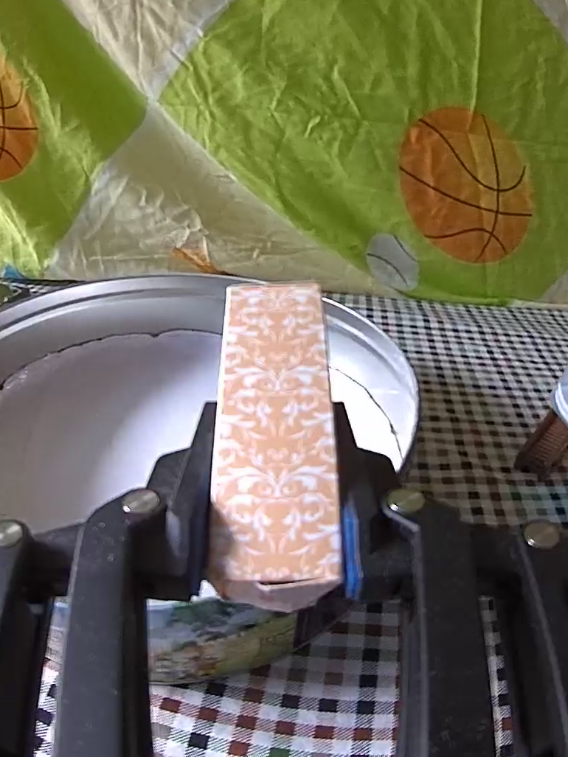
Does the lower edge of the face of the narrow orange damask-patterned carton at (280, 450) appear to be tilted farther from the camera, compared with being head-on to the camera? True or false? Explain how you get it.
Normal (right, down, forward): (-0.05, -0.54, -0.84)
Result: False
